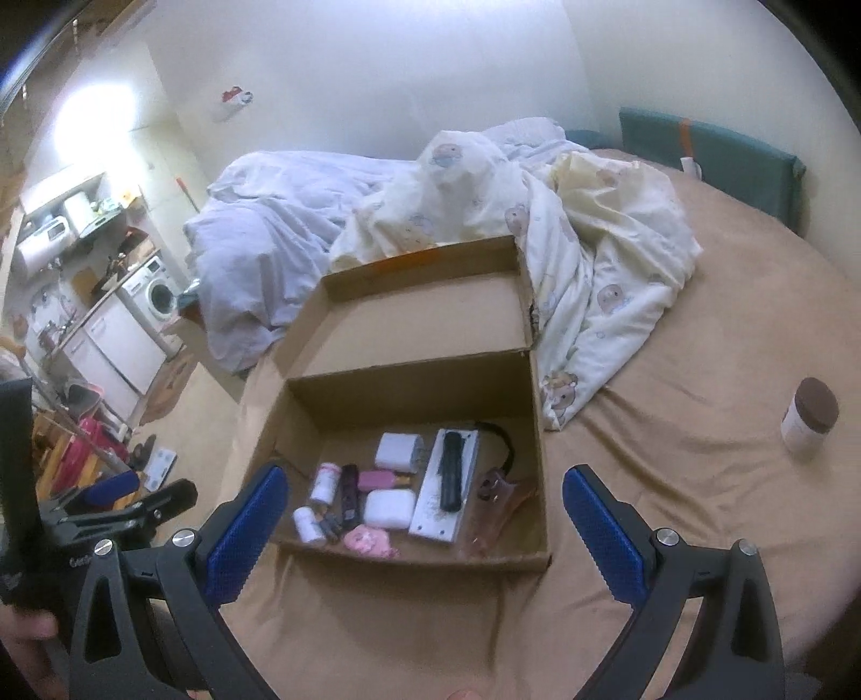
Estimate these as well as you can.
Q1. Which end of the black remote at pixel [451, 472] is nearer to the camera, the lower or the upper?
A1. Lower.

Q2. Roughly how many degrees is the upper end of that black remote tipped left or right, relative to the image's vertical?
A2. Right by 2°.

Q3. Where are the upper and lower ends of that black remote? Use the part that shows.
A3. [452, 431] and [449, 512]

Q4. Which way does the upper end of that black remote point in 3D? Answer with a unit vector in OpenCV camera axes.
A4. [0.07, -0.58, 0.81]

